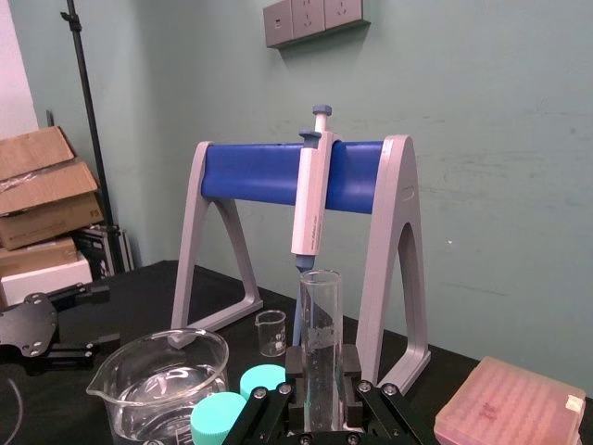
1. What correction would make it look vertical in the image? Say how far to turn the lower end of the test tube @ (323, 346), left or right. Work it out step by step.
Ends: lower (326, 431); upper (320, 270)
Result: Turn it left by 2°.
